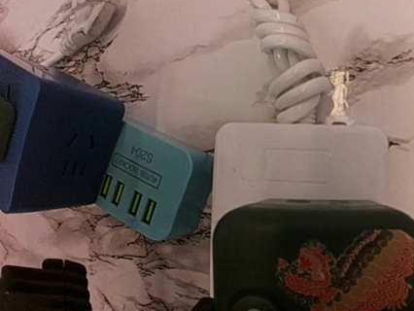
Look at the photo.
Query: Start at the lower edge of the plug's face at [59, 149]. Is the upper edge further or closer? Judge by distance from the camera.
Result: Closer
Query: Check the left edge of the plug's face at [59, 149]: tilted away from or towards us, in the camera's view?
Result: Towards us
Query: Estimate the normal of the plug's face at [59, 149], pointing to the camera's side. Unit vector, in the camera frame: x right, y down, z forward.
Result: (0.84, 0.38, -0.38)
